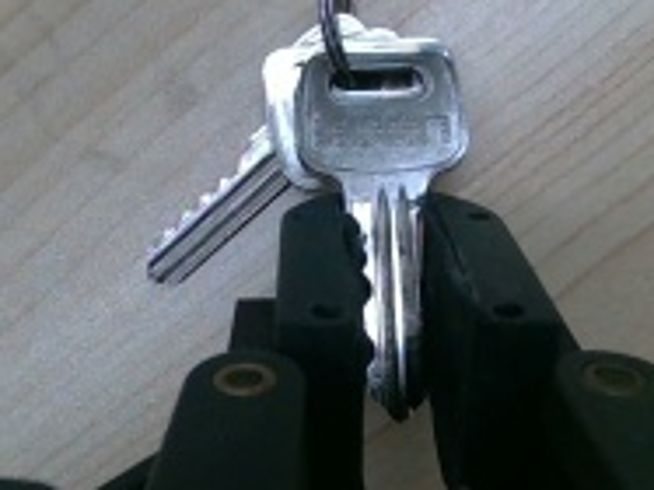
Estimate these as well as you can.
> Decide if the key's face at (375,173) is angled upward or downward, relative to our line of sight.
Up
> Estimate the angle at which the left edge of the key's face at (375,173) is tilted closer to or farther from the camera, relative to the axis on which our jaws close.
Farther by 3 deg
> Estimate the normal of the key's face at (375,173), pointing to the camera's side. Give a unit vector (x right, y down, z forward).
(-0.03, -0.11, -0.99)
